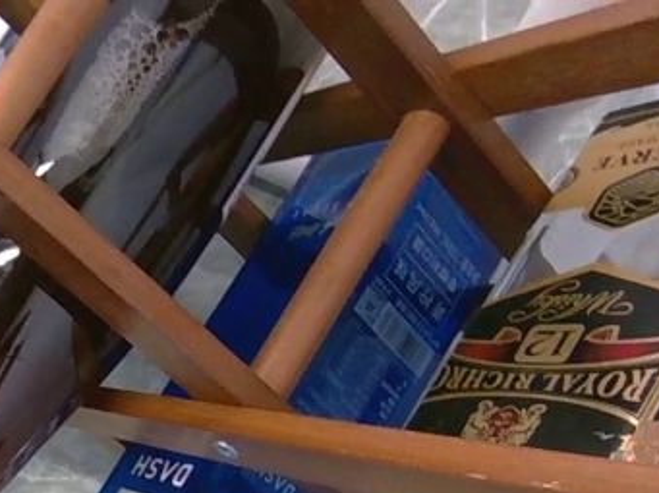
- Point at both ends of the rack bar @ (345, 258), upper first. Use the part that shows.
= (432, 112) and (268, 386)
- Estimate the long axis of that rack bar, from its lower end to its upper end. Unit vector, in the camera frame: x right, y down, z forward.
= [0.40, -0.76, 0.51]
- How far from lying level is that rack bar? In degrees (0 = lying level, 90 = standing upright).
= 1 deg
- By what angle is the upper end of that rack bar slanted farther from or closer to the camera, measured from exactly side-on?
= 31 deg farther from the camera
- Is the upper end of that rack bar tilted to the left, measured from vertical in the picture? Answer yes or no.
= no
